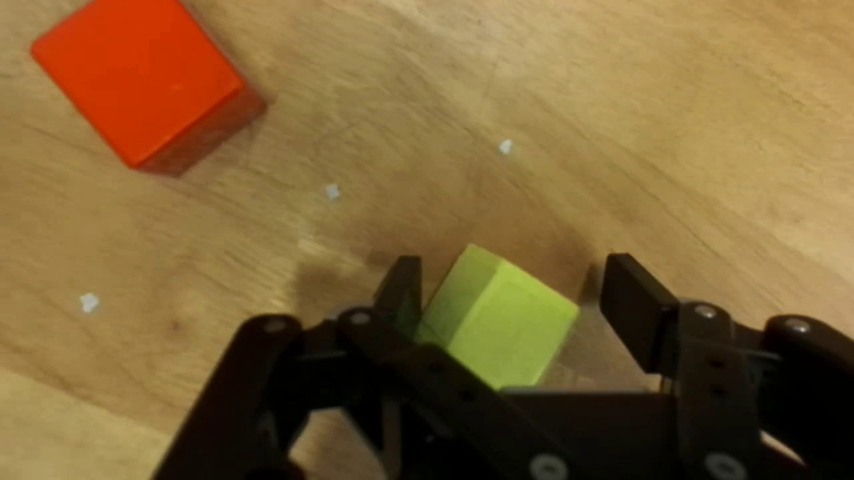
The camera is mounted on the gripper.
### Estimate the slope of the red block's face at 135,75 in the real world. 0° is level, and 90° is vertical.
1°.

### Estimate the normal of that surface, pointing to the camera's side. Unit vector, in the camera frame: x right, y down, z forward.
(0.13, 0.05, -0.99)

